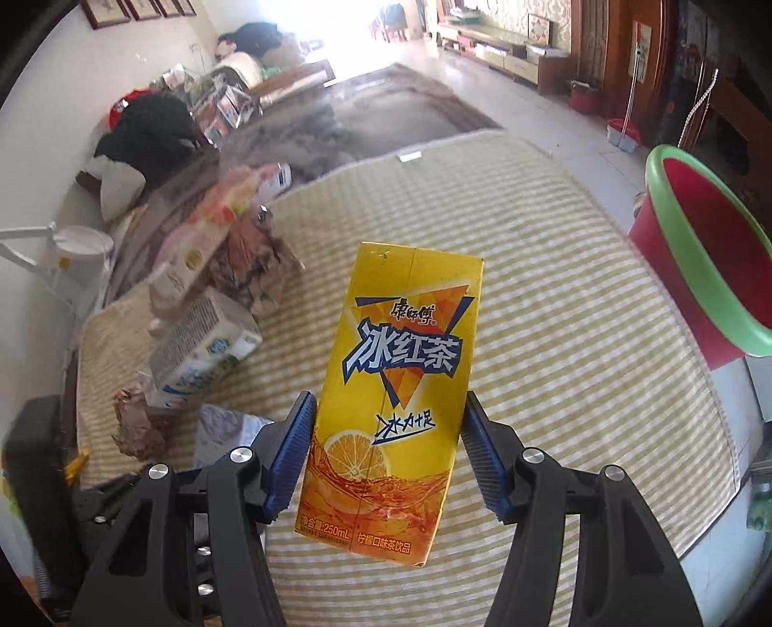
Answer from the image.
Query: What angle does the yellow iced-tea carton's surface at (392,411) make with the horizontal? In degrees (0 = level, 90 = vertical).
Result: 6 degrees
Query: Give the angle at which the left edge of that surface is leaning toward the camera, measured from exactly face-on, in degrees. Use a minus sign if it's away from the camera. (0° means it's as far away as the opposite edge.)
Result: -7
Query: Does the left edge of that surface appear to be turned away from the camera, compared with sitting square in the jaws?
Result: Yes
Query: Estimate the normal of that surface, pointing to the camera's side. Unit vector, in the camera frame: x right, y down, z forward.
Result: (-0.14, -0.39, -0.91)
